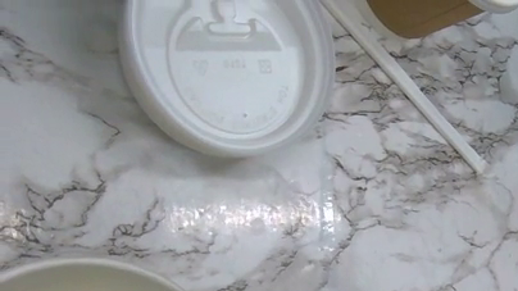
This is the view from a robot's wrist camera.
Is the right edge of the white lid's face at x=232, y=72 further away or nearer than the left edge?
Further away
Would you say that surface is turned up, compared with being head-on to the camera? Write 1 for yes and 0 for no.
1
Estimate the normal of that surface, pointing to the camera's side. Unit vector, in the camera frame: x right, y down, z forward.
[0.34, -0.10, -0.94]
